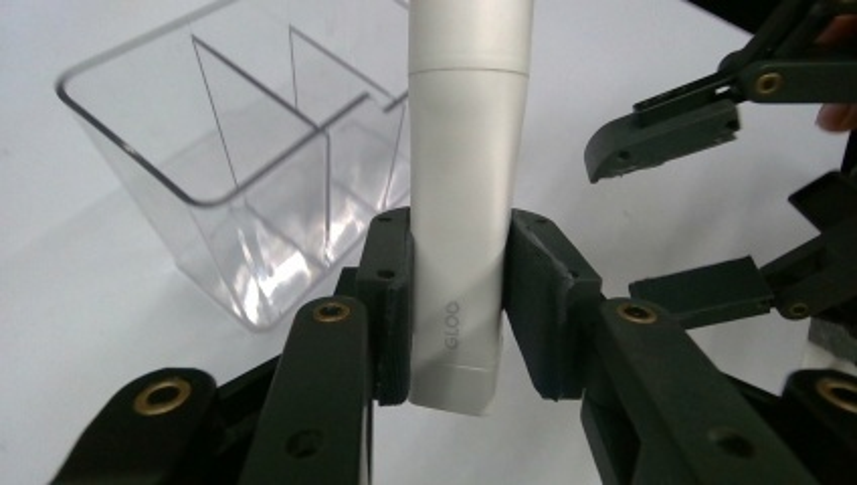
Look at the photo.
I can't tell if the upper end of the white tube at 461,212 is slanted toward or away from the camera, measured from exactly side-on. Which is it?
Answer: Toward the camera.
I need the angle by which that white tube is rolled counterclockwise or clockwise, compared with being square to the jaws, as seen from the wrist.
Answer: 1 degree clockwise.
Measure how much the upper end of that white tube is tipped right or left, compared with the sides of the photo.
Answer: 2 degrees right.
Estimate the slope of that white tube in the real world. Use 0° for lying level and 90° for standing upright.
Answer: 45 degrees.
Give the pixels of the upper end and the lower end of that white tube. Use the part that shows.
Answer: 470,0 and 452,413
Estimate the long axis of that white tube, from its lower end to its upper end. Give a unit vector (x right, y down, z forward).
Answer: (0.02, -0.96, -0.29)
